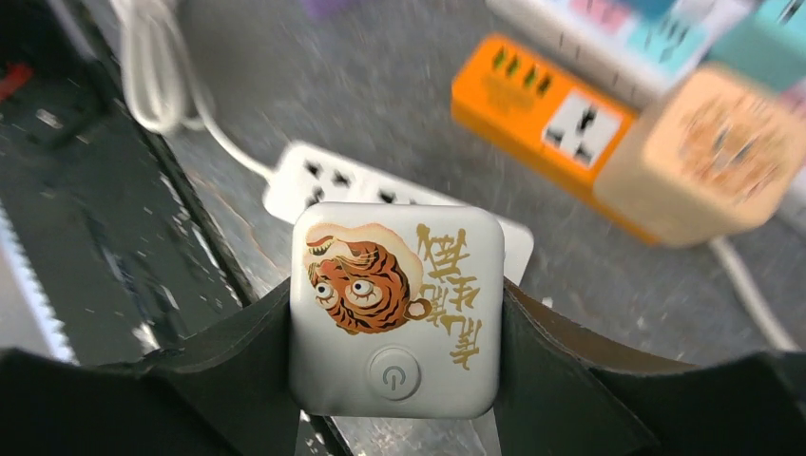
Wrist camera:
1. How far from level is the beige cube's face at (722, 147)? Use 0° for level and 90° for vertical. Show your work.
Normal (right, down, forward): x=-0.08, y=-0.19, z=-0.98
Up: x=-0.09, y=-0.18, z=-0.98
Result: 1 degree
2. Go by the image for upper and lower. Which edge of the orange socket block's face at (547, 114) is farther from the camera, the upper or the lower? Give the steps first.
Normal (right, down, forward): x=-0.12, y=-0.14, z=-0.98
Result: The upper edge
